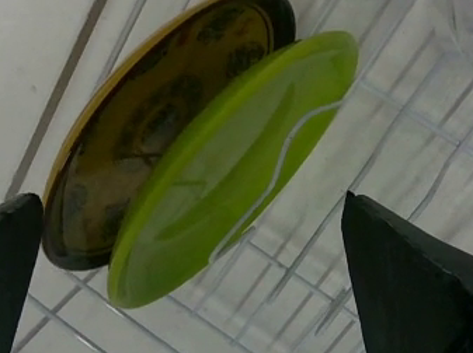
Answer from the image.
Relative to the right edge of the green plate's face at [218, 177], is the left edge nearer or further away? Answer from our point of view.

nearer

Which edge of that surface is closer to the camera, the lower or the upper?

the upper edge

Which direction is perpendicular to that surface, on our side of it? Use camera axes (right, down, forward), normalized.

[0.67, 0.62, -0.42]

